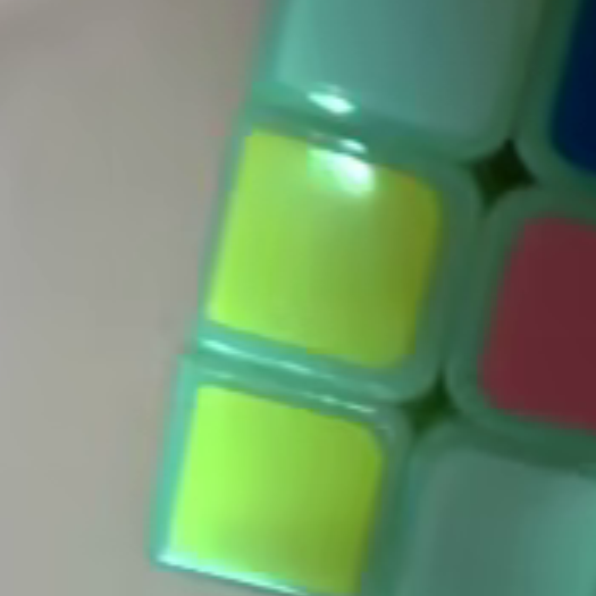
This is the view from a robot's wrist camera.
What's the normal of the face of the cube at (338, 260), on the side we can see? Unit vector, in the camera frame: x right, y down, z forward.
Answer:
x=-0.22, y=0.18, z=-0.96
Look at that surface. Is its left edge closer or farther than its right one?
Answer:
farther
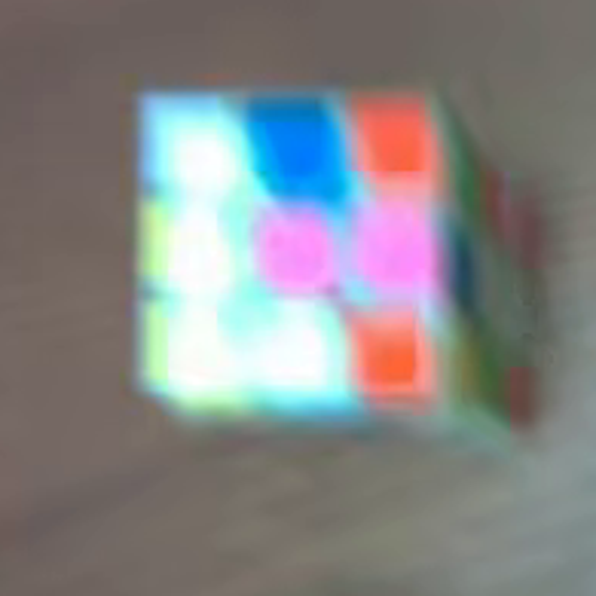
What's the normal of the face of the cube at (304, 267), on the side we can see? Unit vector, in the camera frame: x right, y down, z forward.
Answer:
x=-0.48, y=-0.19, z=-0.86
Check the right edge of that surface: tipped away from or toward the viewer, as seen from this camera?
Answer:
toward
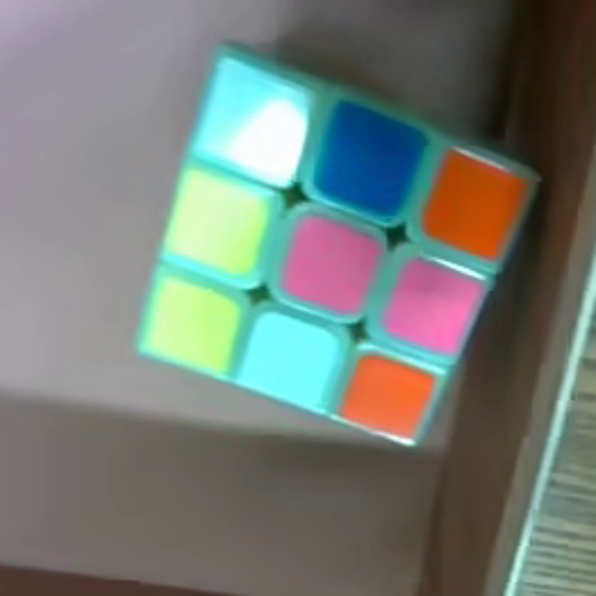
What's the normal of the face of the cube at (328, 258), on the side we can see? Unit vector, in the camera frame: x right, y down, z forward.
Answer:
x=-0.16, y=0.27, z=-0.95
